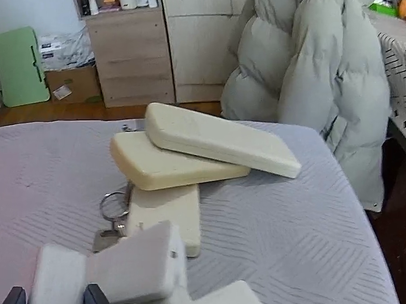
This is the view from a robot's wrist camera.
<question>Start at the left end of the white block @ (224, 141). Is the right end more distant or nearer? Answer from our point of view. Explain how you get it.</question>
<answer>Ends: right (301, 164); left (144, 121)
Axis, left to right (right, down, forward): x=0.90, y=0.20, z=0.38
Result: more distant</answer>
